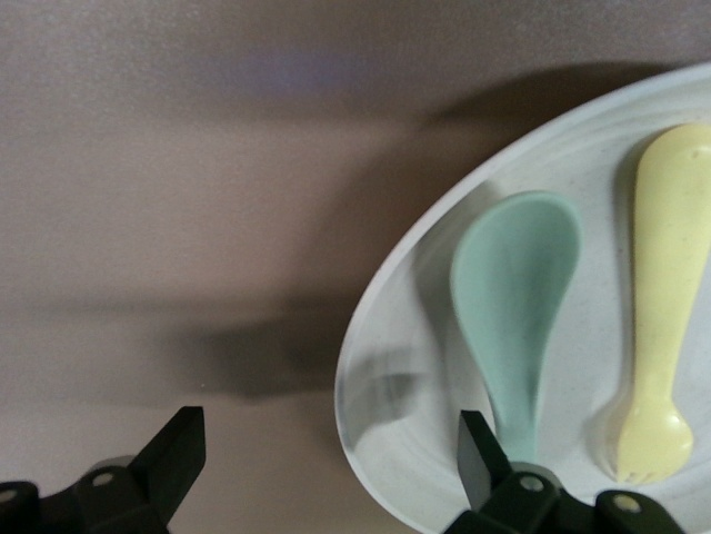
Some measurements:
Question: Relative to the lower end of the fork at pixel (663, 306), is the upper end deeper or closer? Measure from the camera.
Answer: Closer.

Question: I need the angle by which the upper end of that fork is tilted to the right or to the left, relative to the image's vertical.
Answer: 4° right.

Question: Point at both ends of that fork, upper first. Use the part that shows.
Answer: (676, 126) and (649, 490)

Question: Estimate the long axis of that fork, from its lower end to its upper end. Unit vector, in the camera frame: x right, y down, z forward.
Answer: (-0.27, -0.85, -0.45)

